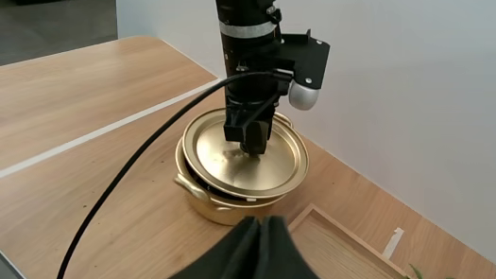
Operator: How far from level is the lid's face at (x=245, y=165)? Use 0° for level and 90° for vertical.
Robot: 5°
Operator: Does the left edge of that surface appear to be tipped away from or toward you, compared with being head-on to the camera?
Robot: Toward
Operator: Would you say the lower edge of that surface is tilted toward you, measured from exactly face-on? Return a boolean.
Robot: True
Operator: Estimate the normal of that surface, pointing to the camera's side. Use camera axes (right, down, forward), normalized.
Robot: x=0.28, y=-0.71, z=-0.65
